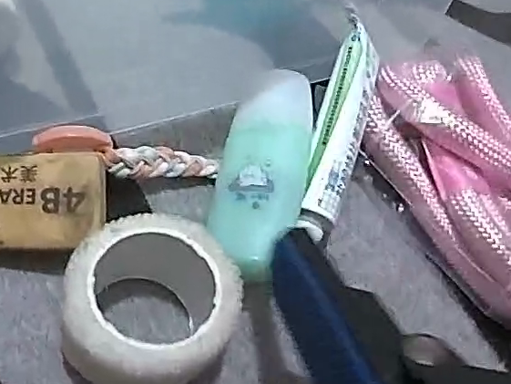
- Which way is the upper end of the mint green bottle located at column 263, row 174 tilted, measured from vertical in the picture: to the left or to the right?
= To the right.
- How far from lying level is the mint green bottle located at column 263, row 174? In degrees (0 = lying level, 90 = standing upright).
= 6°.
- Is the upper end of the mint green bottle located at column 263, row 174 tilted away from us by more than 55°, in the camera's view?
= No.
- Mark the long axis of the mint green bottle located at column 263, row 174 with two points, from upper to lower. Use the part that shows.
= column 289, row 70 and column 232, row 276
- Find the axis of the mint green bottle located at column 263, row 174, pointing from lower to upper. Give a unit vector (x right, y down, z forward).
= [0.22, -0.80, 0.56]
